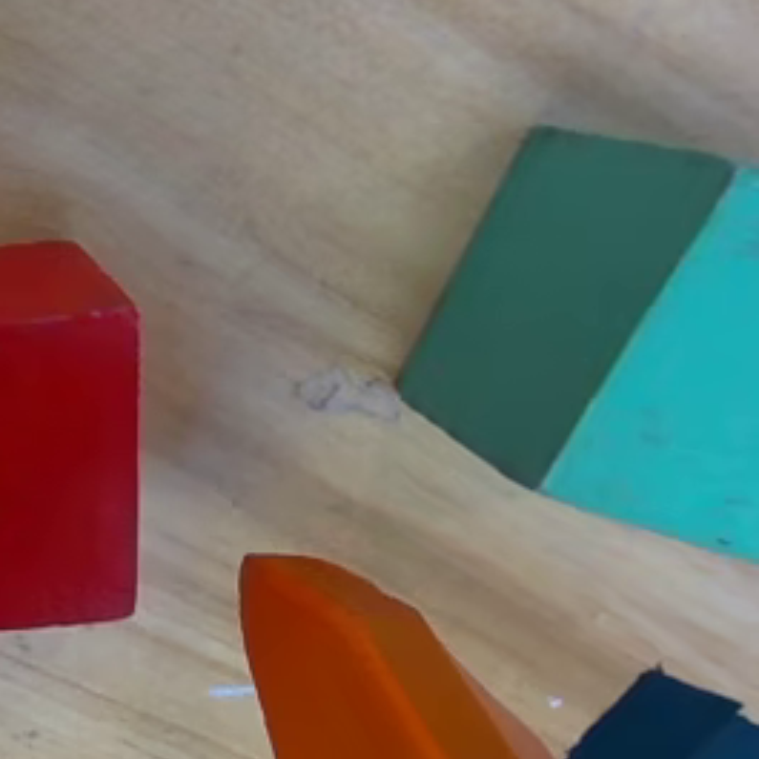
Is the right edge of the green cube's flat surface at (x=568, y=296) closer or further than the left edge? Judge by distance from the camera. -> Closer
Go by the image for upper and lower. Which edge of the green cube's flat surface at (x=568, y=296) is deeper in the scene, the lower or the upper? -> Upper
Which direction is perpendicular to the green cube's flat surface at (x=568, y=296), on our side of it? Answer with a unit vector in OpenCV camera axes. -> (-0.81, -0.32, -0.48)
